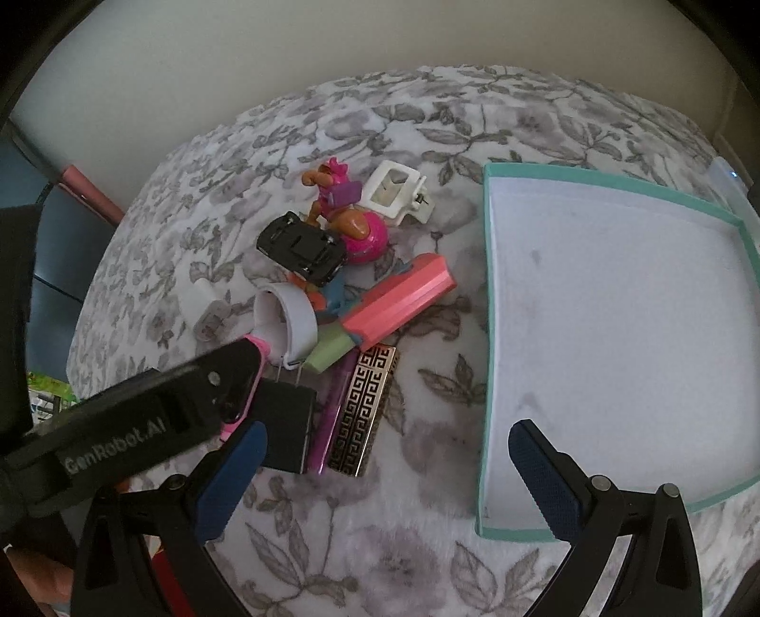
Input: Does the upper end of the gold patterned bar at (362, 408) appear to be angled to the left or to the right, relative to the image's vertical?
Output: Right.
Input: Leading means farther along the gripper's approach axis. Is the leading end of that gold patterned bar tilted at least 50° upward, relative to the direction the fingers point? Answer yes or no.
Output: Yes.
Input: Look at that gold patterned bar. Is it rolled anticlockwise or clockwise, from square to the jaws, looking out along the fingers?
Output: Clockwise.
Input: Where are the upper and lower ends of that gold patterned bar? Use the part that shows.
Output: (380, 343) and (345, 473)
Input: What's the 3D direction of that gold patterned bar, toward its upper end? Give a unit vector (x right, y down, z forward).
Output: x=0.26, y=-0.91, z=0.34
